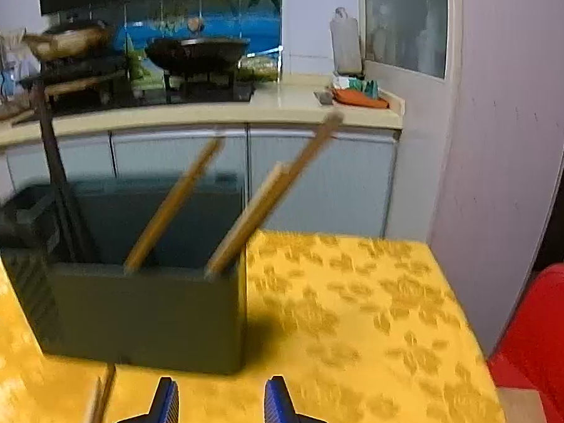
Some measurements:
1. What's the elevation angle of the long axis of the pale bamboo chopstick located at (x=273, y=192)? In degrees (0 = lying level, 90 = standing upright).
47 degrees
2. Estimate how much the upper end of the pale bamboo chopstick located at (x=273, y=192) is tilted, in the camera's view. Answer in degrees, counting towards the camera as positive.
3
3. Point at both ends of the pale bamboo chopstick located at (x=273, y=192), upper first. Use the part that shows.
(x=342, y=114) and (x=205, y=273)
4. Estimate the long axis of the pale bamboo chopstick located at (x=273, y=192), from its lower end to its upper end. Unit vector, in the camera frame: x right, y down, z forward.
(0.66, -0.75, -0.08)
